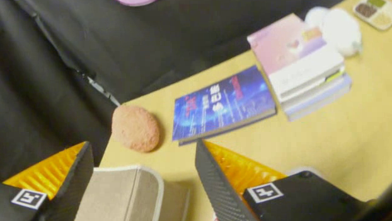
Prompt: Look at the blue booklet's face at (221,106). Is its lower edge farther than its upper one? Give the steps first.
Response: Normal (right, down, forward): (-0.47, -0.57, -0.67)
Result: No.

